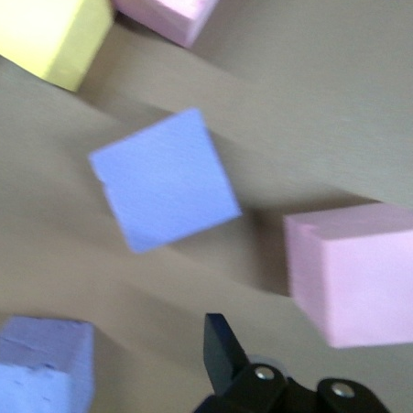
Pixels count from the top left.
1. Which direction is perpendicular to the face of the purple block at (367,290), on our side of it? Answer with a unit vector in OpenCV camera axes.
(0.08, 0.19, -0.98)
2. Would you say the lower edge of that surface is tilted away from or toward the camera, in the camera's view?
Away.
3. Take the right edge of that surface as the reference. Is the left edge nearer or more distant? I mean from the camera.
Nearer.
